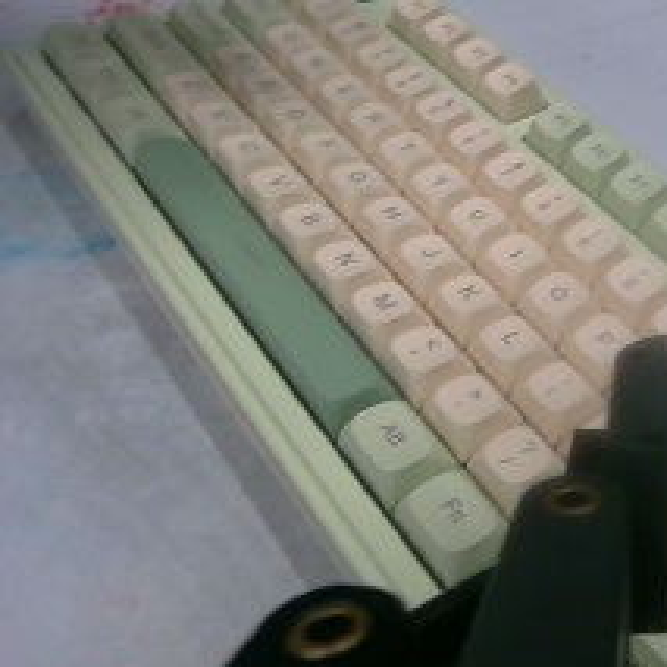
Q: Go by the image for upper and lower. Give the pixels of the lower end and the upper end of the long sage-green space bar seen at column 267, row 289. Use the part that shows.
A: column 365, row 416 and column 150, row 138
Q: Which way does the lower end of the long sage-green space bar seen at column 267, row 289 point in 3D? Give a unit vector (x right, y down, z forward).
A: [0.45, 0.62, -0.65]
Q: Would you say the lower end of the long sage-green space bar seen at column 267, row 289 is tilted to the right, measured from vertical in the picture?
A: Yes
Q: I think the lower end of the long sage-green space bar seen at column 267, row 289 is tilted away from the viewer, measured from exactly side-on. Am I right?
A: No
